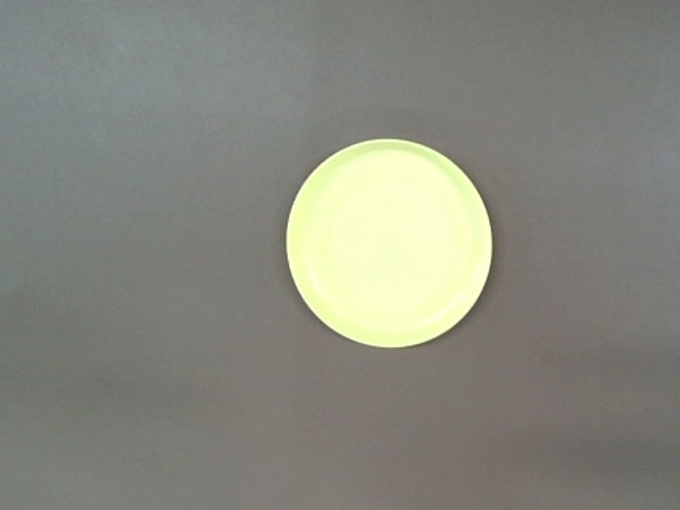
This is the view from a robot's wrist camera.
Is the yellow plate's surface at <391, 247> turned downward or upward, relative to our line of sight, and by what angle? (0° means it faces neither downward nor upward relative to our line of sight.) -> downward by 6°
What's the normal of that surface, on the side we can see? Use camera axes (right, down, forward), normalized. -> x=-0.16, y=0.11, z=-0.98
